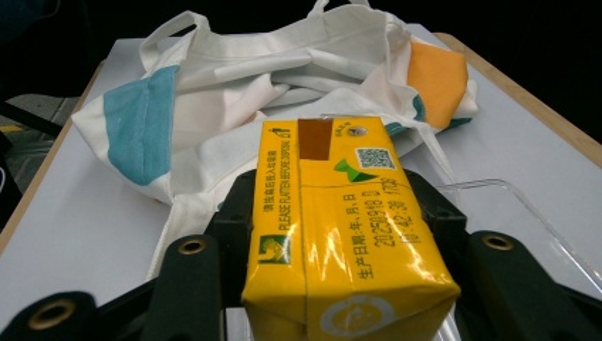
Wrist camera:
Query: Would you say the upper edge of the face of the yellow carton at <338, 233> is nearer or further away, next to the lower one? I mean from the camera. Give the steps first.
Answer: Normal (right, down, forward): [-0.02, -0.71, -0.70]
Result: Further away
